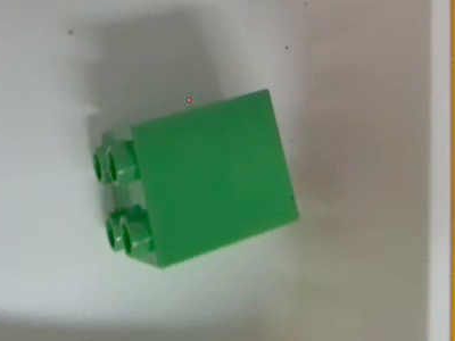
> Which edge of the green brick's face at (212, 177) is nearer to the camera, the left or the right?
left
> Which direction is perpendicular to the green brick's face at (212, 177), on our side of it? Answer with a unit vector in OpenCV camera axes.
[0.34, 0.00, -0.94]
